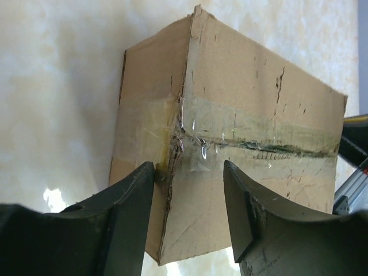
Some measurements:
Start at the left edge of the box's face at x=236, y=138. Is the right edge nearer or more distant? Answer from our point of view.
More distant.
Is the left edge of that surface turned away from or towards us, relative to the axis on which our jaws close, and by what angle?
38° towards.
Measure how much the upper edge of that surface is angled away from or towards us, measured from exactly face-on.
7° towards.
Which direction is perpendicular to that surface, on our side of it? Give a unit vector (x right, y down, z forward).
[0.59, 0.08, -0.80]
